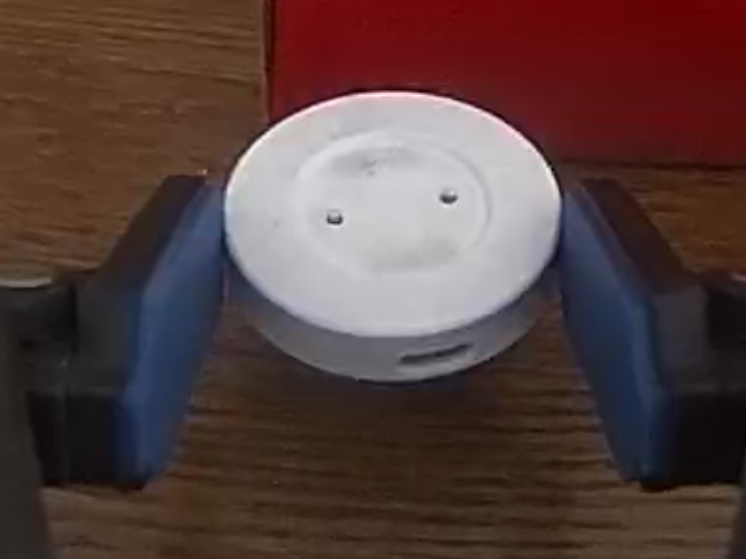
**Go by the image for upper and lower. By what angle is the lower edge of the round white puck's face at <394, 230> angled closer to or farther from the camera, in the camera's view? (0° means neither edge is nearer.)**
Closer by 36 degrees.

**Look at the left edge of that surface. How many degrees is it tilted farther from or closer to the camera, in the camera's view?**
Closer by 1 degree.

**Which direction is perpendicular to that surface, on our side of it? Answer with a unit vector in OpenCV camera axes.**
(0.00, -0.56, -0.83)

